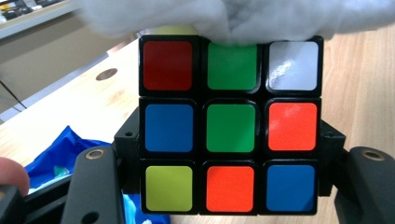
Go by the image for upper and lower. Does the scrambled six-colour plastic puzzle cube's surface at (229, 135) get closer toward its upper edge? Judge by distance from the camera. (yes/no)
Yes.

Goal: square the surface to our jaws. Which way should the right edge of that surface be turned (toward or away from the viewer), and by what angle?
Turn it 2 deg away from the viewer.

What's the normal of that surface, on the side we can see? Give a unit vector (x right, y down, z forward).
[-0.03, 0.09, -1.00]

